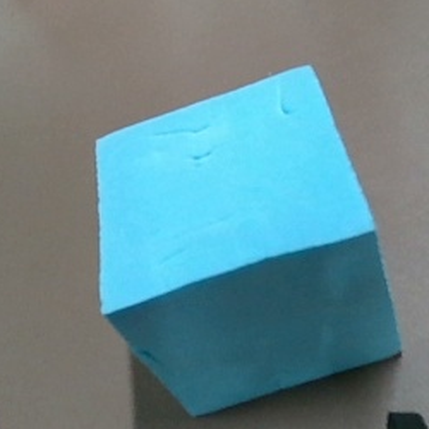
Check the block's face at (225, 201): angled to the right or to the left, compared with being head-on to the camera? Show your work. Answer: Normal (right, down, forward): [-0.30, -0.59, -0.75]
Result: left
